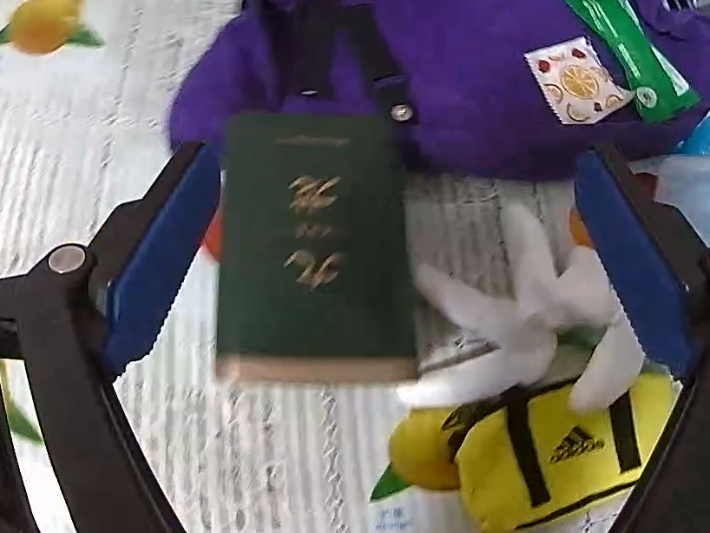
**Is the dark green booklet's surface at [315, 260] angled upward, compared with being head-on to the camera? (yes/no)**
yes

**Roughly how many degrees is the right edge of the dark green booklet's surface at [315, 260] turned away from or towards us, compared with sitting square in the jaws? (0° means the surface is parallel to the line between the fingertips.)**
8° away

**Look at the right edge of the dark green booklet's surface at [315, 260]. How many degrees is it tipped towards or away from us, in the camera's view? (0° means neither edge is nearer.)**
1° away

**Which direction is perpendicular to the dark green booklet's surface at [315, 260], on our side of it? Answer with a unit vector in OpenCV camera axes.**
(0.09, -0.22, -0.97)

